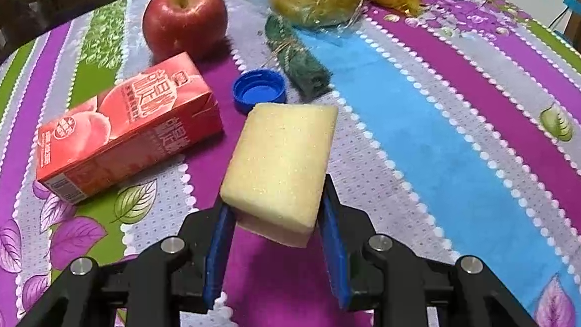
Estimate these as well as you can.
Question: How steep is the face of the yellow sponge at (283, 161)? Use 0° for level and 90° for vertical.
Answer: 9°

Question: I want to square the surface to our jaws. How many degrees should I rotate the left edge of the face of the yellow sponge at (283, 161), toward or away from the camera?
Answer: Turn it 2° toward the camera

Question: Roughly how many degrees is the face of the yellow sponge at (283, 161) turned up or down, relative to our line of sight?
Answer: 27° up

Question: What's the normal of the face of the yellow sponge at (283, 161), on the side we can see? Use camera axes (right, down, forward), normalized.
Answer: [0.02, -0.44, -0.90]

